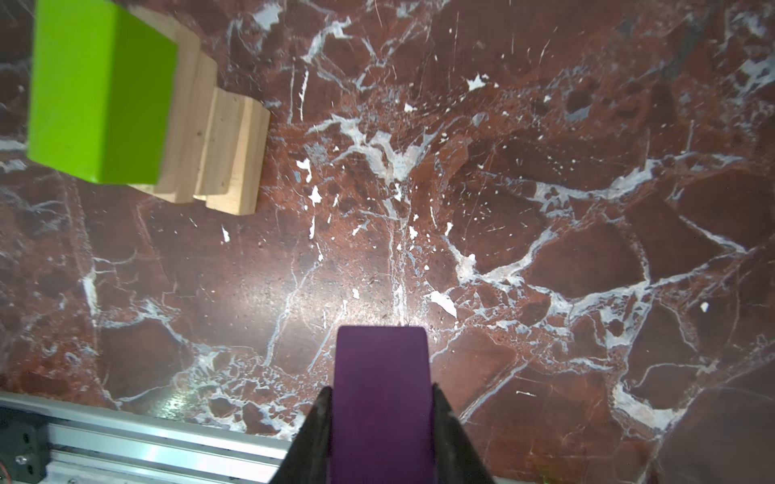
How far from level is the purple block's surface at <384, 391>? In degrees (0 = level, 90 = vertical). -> 39 degrees
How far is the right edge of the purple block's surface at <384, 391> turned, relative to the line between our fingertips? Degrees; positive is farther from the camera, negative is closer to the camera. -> -4
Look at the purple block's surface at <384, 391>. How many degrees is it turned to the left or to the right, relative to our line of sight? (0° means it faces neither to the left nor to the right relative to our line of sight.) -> left by 2 degrees
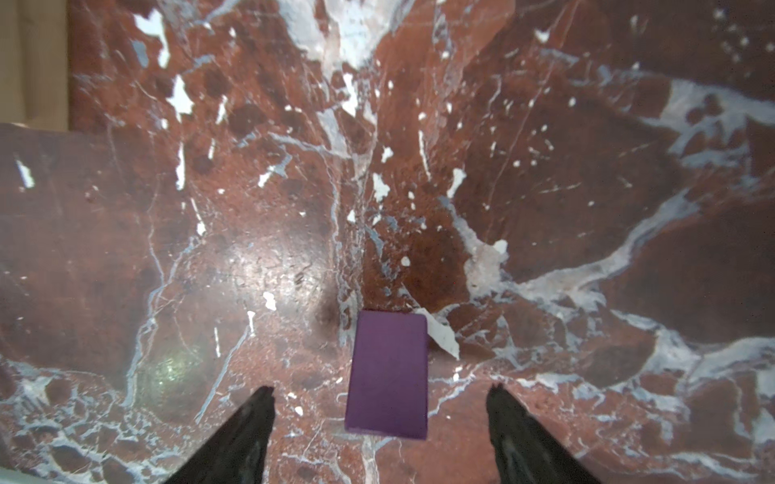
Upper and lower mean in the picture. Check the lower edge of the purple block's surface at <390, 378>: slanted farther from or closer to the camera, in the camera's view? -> closer
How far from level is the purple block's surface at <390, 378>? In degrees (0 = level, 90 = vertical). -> 49 degrees
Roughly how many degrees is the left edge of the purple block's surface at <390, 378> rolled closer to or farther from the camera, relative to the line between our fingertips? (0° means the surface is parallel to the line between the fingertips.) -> farther by 4 degrees
